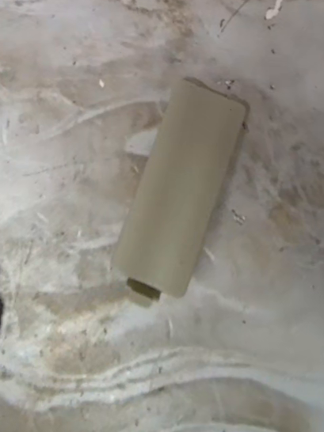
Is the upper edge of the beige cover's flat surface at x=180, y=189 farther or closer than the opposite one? Closer
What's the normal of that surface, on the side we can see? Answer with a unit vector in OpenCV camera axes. x=-0.08, y=0.25, z=-0.96
